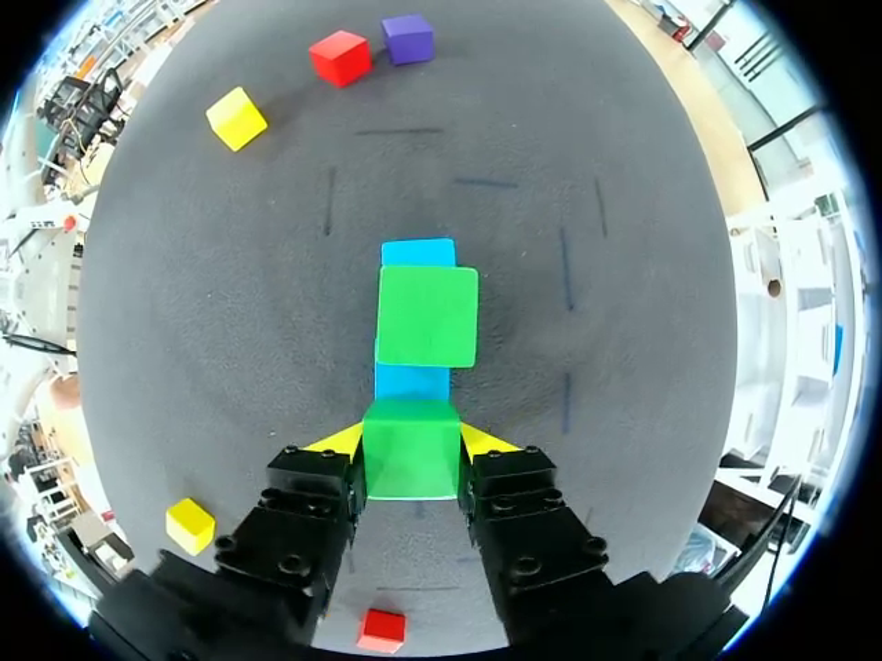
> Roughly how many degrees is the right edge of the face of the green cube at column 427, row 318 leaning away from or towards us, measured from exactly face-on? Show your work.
Normal (right, down, forward): [0.05, 0.06, -1.00]
Result: 0 degrees
